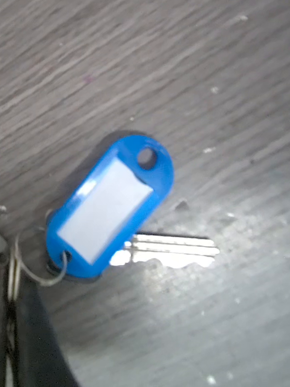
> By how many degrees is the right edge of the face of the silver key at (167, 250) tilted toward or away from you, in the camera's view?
away from me by 19 degrees
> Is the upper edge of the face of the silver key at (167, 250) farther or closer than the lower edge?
closer
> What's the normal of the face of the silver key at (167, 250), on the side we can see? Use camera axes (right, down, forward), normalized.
(0.26, 0.26, -0.93)
